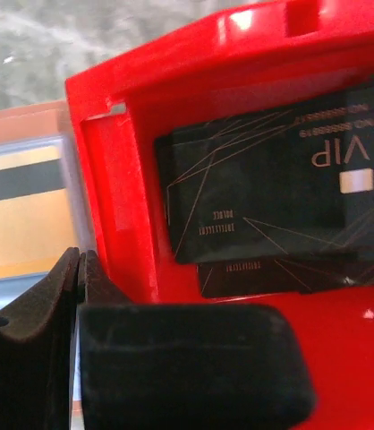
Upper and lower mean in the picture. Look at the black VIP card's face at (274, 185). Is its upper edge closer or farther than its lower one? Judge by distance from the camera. Closer.
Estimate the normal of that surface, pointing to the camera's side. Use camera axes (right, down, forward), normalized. (0.00, 0.30, -0.95)
